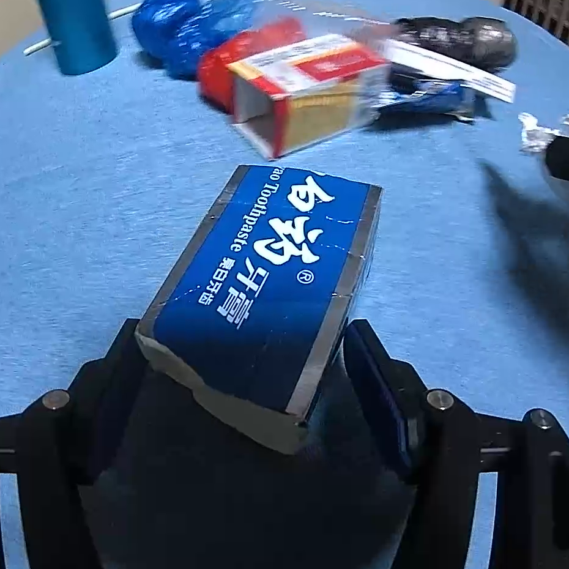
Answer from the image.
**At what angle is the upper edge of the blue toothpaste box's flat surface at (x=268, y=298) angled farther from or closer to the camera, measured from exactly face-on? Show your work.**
Normal (right, down, forward): x=0.00, y=-0.54, z=-0.84
Result: 31° farther

